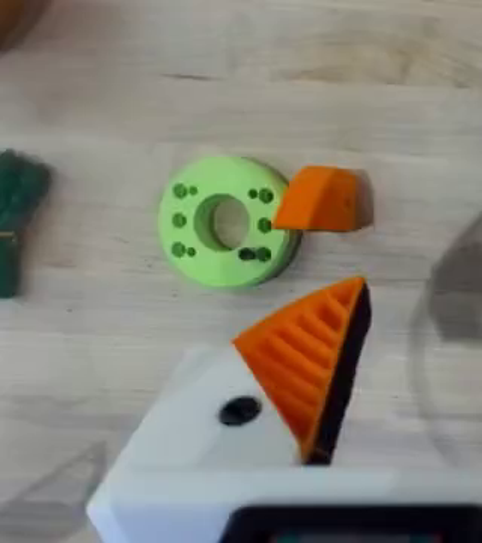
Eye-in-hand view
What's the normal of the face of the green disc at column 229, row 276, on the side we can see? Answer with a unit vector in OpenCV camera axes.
[-0.46, 0.06, -0.89]
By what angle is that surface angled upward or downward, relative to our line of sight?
4 deg downward.
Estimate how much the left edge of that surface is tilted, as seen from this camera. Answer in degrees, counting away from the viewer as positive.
28
